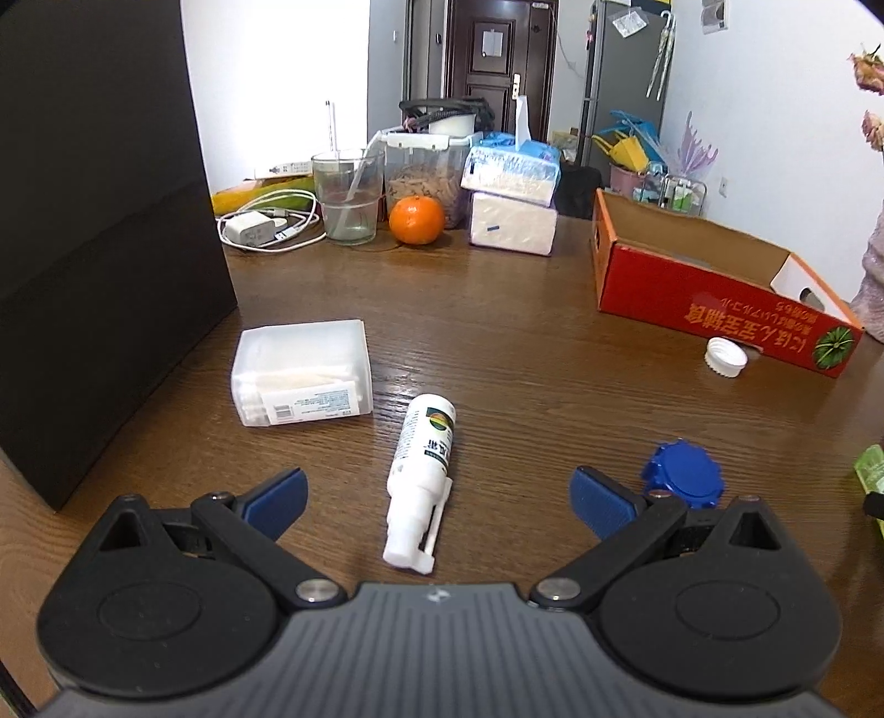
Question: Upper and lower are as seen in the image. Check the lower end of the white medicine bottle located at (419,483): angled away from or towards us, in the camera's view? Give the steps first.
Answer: Ends: lower (407,571); upper (432,394)
Axis, upper to lower (right, down, forward): [-0.10, 0.76, -0.64]
Result: Towards us

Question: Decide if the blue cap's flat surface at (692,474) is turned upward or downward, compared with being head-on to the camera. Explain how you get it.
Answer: Normal (right, down, forward): [0.03, -0.80, -0.60]
Result: Upward

